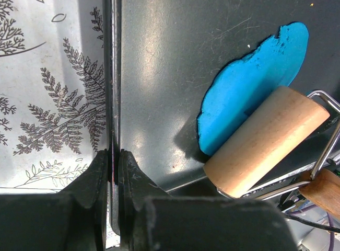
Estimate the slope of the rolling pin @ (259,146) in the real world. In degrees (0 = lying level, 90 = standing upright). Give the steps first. Ends: lower (218,188); upper (308,97)
Axis, upper to lower (right, down, forward): [-0.59, 0.78, 0.23]
Up: [0.55, 0.53, -0.65]
Result: 3°
